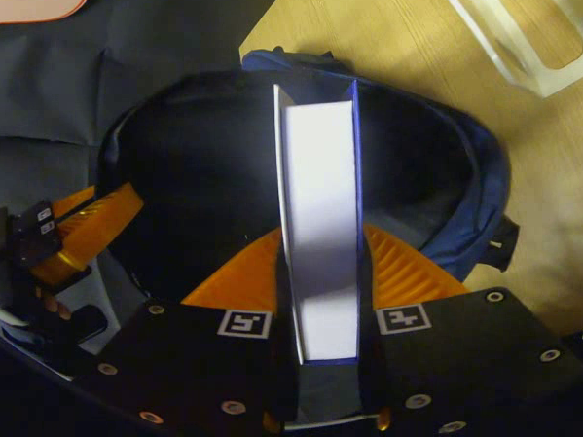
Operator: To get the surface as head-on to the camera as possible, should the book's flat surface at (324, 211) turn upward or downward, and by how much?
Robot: Turn it 13° up.
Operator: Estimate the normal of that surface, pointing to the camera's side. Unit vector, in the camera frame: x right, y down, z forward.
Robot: x=-0.15, y=0.25, z=-0.96
